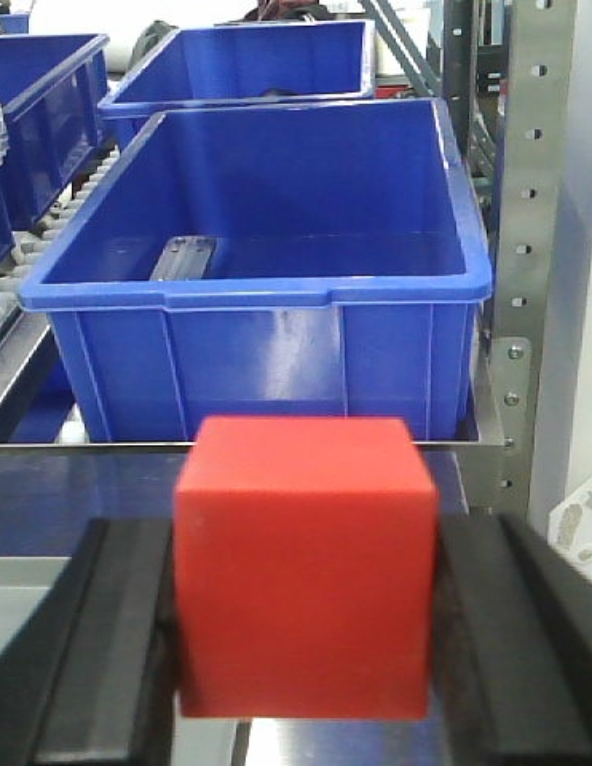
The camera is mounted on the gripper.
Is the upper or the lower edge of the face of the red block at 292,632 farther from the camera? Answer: lower
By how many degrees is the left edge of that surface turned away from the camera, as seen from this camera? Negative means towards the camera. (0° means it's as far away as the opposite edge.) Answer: -6
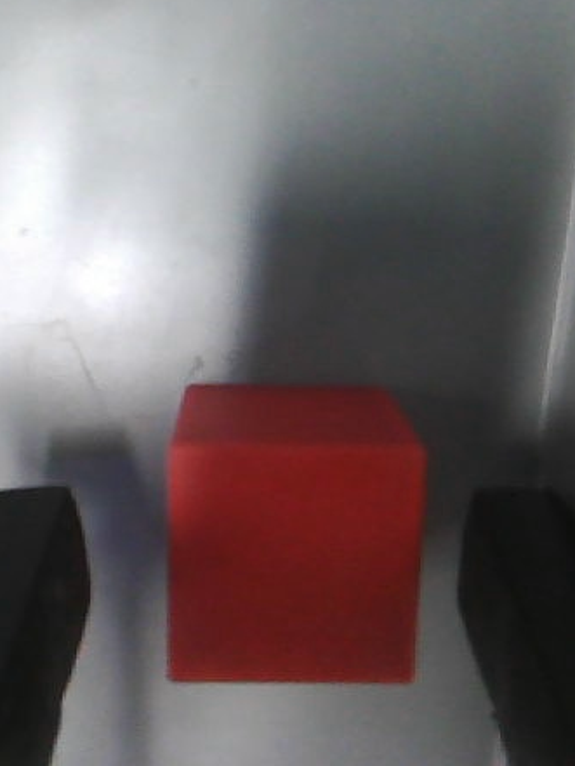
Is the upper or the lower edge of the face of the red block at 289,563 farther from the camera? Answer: lower
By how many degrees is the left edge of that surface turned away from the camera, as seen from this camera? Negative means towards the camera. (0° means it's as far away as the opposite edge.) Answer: -1
